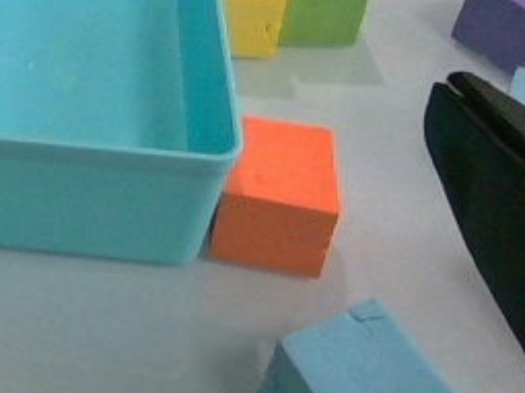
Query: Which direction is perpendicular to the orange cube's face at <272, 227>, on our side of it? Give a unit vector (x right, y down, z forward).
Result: (0.00, 0.77, -0.64)
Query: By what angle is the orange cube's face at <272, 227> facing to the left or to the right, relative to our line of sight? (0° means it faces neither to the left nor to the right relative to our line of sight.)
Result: 0 degrees
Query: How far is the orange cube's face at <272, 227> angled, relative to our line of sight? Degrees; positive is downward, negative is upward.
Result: 52
